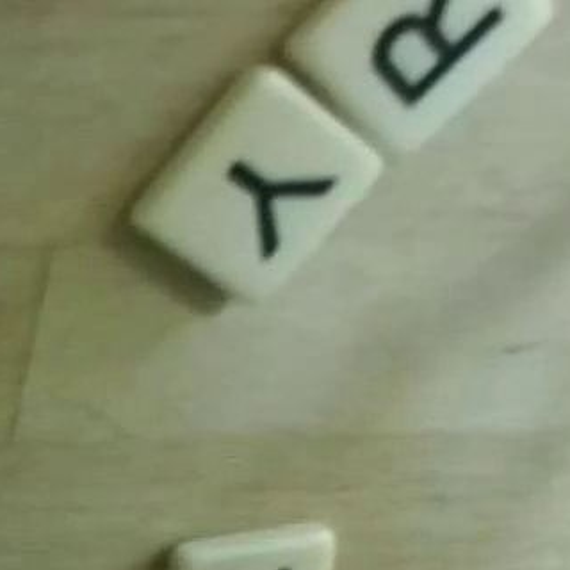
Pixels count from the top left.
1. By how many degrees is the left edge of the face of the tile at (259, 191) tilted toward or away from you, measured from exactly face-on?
Toward by 30°.
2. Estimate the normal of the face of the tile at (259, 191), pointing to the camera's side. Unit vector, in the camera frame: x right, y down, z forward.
x=0.49, y=0.29, z=-0.82
